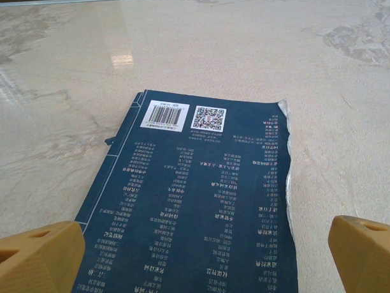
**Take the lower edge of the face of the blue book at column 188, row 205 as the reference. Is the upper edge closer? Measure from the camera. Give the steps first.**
Normal (right, down, forward): (-0.03, -0.56, -0.83)
Result: Nope.

